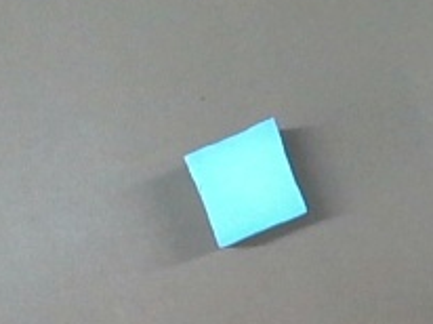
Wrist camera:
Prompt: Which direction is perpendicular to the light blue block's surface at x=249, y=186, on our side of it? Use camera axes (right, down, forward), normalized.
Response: [-0.04, -0.12, -0.99]

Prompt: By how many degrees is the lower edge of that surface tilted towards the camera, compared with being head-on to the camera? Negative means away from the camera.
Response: 6

